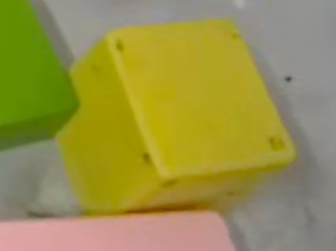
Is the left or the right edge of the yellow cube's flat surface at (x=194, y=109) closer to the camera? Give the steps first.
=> Normal (right, down, forward): [0.45, -0.41, -0.79]
Result: the left edge
